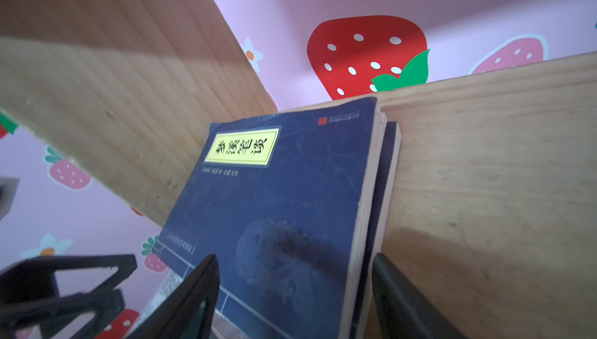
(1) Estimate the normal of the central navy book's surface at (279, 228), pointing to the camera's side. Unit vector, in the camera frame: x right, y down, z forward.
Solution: (-0.54, -0.41, -0.73)
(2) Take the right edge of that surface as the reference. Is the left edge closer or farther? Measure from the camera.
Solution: farther
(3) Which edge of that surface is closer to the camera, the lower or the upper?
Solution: lower
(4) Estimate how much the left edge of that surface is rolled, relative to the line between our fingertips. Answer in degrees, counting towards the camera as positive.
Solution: -34
